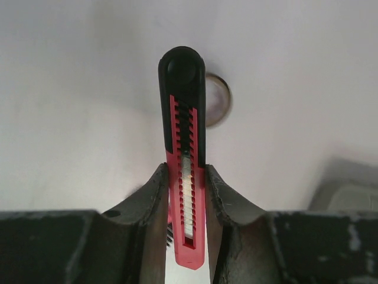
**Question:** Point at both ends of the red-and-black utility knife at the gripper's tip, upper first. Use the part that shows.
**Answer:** (180,46) and (191,269)

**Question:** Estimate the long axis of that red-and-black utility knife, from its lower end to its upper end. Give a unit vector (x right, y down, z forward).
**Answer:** (-0.04, -0.91, -0.41)

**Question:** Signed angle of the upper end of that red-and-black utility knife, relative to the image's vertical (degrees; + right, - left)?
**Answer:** -3

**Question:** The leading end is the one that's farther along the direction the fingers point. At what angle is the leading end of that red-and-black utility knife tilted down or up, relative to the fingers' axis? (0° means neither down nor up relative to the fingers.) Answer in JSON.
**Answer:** {"direction": "up", "degrees": 64}

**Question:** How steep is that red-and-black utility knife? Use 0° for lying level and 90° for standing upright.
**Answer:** 8 deg

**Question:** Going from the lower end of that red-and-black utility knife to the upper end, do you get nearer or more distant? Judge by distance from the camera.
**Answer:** Nearer

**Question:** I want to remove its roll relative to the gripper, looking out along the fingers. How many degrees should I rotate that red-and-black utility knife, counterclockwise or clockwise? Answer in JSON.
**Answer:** {"turn": "clockwise", "degrees": 2}

